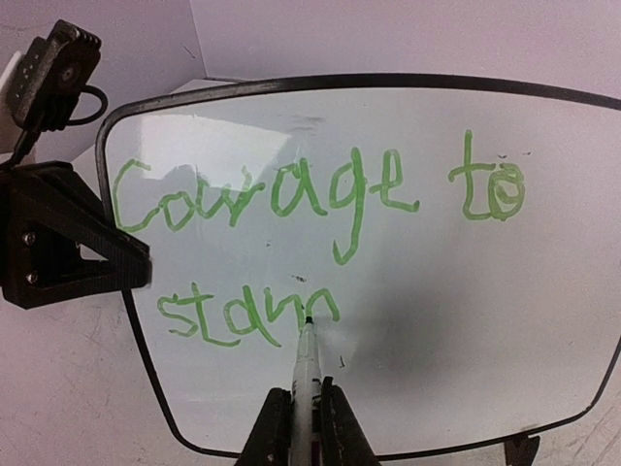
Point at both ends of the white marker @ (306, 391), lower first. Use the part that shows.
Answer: (304, 465) and (308, 316)
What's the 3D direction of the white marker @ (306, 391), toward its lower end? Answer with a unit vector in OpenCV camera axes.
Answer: x=0.00, y=0.14, z=-0.99
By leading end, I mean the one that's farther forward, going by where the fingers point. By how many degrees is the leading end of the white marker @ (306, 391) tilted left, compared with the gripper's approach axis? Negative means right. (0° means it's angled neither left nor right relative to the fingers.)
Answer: -2
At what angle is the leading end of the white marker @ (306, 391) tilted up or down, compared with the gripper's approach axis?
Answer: 18° down
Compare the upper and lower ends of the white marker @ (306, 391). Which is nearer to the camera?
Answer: lower
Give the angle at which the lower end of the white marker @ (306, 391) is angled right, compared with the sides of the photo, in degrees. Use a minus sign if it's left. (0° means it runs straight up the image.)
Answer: -2
